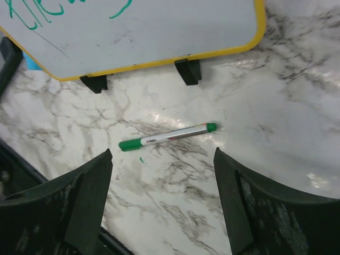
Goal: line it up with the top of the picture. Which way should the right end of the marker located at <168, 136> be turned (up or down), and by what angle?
Turn it 12° down.
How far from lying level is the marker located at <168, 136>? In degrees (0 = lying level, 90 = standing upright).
3°.
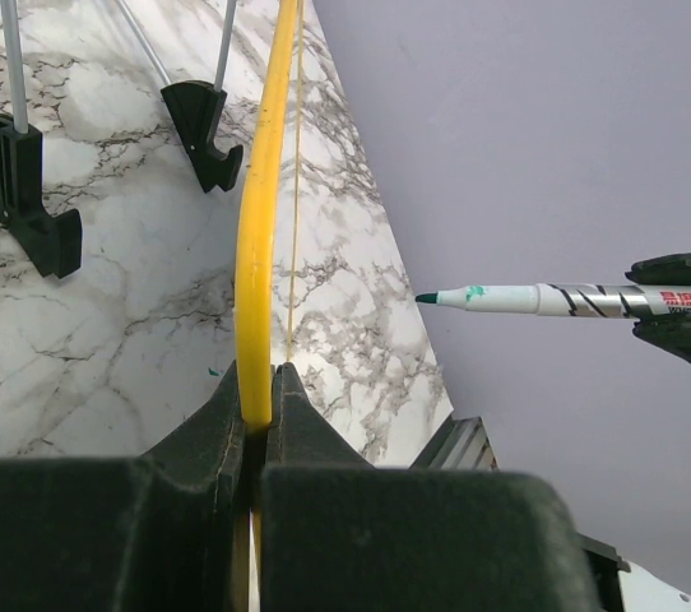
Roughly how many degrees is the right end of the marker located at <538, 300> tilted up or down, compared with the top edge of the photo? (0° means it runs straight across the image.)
1° down.
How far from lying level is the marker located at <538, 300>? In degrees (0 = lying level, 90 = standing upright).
65°.
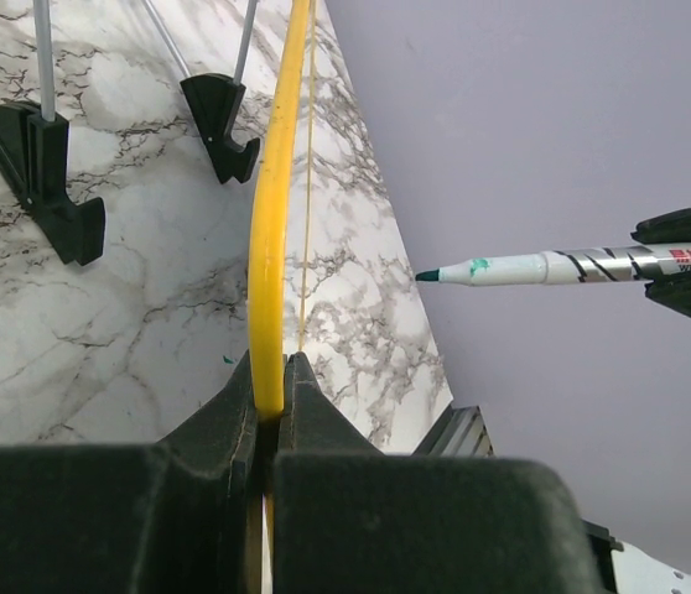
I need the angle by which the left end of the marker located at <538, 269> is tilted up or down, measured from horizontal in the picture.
3° down.
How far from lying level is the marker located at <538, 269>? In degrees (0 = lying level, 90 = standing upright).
65°.
